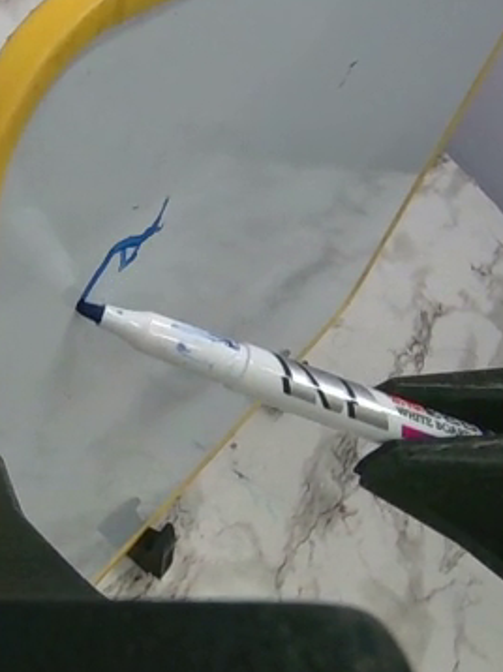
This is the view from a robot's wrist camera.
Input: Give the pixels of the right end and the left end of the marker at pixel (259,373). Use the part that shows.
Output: (473,451) and (77,306)
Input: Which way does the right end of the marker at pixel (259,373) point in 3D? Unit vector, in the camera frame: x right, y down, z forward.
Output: x=0.85, y=0.34, z=0.40
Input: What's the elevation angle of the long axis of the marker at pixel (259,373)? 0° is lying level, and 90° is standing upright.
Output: 6 deg
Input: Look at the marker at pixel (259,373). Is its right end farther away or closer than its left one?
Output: Farther away
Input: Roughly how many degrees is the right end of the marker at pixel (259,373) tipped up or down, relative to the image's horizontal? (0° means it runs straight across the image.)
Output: Down by 20 deg
